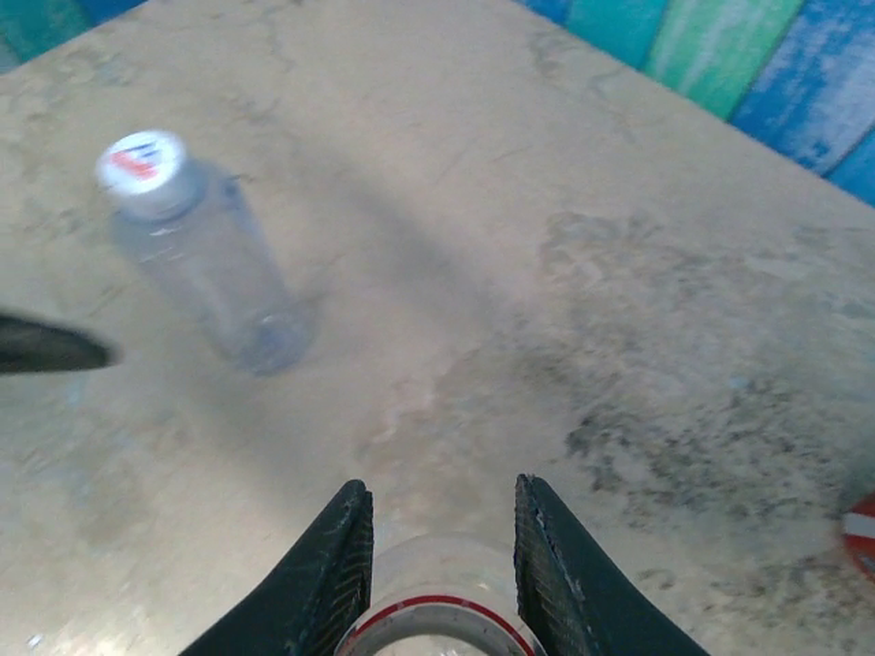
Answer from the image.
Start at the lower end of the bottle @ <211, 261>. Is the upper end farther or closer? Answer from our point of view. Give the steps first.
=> Ends: upper <124, 138>; lower <287, 368>
Axis, lower to upper (right, down, forward): [-0.05, -0.48, -0.88]
Result: closer
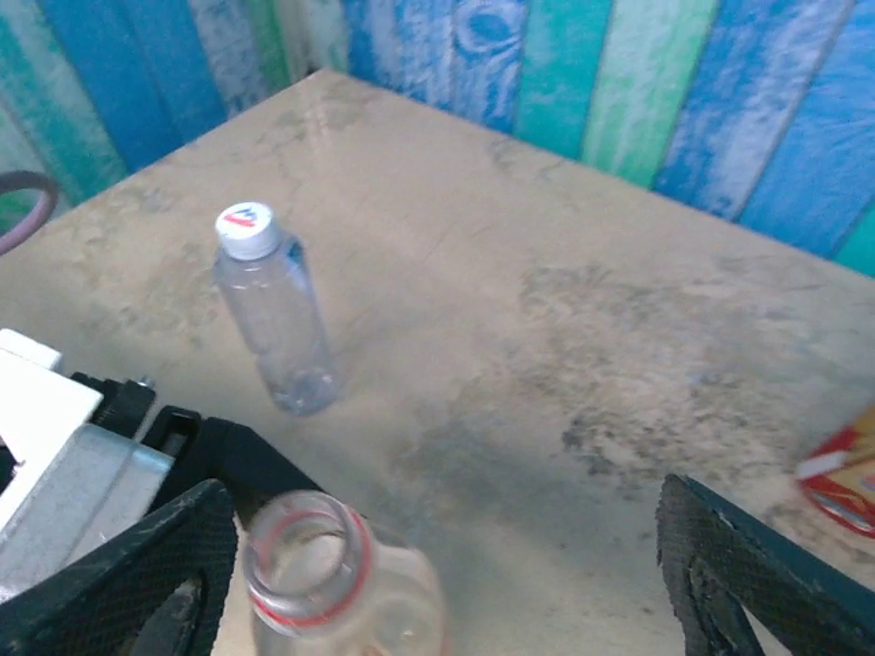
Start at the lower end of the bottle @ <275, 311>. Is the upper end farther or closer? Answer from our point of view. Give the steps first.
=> Ends: upper <237, 204>; lower <312, 413>
Axis, lower to upper (right, down, forward): [-0.03, -0.68, -0.73]
Result: closer
